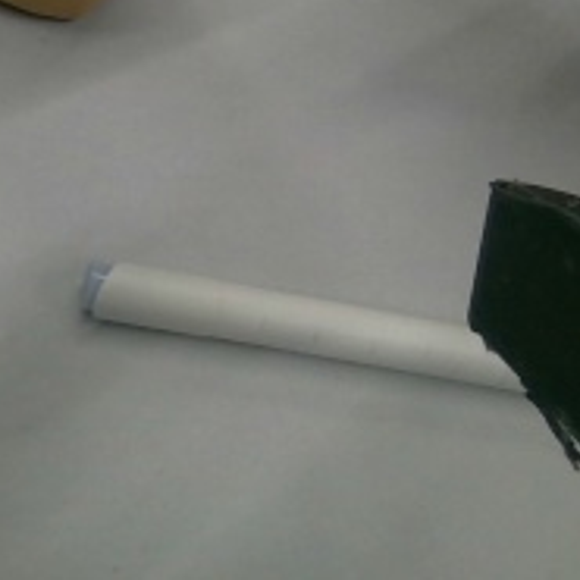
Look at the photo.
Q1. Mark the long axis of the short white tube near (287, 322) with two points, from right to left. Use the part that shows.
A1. (524, 364) and (84, 285)

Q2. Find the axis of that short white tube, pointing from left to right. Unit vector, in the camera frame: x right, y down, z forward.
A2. (0.88, 0.16, 0.44)

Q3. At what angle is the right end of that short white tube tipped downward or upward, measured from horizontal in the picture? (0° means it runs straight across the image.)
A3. 10 degrees down

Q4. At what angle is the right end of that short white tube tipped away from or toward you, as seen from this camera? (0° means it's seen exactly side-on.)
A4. 29 degrees away

